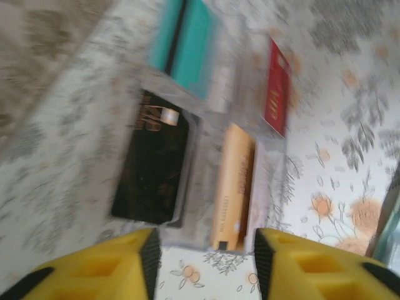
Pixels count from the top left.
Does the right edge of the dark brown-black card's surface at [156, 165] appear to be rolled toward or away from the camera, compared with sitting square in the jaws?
away
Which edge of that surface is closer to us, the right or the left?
left
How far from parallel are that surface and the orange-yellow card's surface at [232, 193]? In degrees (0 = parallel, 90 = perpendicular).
14 deg
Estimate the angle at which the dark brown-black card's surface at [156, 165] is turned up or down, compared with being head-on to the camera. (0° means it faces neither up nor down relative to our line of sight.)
up by 6 deg
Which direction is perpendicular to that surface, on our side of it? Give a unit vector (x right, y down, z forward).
(0.54, -0.15, -0.83)
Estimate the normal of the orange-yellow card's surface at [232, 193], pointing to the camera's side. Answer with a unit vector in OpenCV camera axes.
(0.72, -0.06, -0.69)
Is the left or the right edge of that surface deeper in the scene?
right
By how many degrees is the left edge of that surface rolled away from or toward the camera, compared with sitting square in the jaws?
toward by 48 deg
